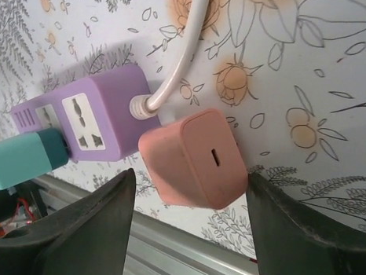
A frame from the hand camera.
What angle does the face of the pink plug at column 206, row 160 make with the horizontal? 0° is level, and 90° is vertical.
75 degrees.

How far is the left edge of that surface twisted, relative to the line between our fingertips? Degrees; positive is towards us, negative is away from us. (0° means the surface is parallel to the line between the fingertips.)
28

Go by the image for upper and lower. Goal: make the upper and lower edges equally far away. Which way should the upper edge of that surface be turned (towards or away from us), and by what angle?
0 degrees.

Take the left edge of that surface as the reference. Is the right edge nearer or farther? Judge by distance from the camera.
Farther.

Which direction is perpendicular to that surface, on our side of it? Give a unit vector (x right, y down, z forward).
x=0.43, y=-0.06, z=-0.90

